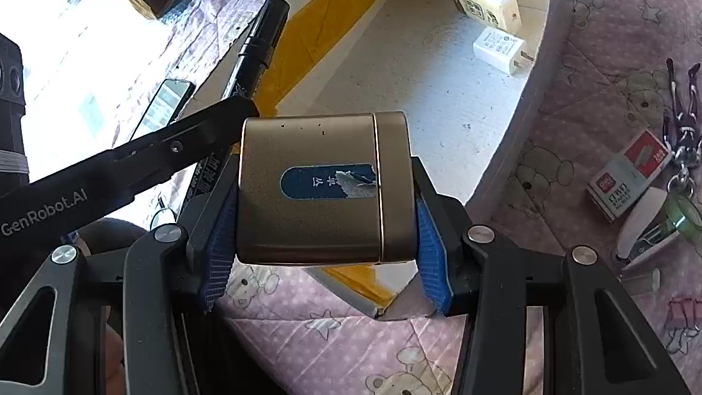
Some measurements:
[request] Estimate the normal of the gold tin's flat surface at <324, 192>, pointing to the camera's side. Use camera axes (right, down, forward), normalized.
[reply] x=-0.01, y=-0.21, z=-0.98
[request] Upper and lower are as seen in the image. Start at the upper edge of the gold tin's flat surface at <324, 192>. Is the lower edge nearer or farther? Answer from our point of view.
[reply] nearer
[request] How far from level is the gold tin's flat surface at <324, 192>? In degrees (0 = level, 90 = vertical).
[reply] 23°
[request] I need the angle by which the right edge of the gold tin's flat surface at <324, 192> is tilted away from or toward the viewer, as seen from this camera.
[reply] 5° toward
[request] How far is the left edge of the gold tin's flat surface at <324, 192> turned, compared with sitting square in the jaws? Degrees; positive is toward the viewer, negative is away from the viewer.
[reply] -5
